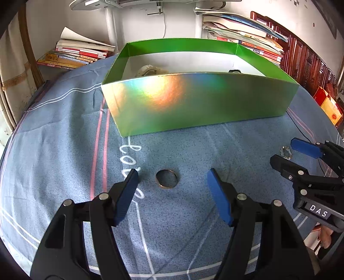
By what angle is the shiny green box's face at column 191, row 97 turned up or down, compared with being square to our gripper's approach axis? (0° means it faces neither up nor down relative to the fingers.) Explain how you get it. Normal (right, down, forward): (0.17, 0.80, -0.58)
Fingers: (-0.01, -0.29, 0.96)
Result: down by 37°
